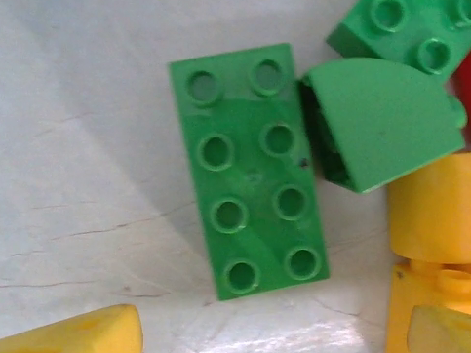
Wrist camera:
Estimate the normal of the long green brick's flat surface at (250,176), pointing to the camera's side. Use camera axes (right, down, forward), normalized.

(0.01, 0.10, -0.99)

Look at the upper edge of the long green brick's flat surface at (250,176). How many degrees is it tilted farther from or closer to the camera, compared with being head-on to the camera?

closer by 6 degrees

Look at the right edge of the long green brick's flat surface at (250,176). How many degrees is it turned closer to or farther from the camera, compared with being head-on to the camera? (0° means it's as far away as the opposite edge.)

farther by 3 degrees

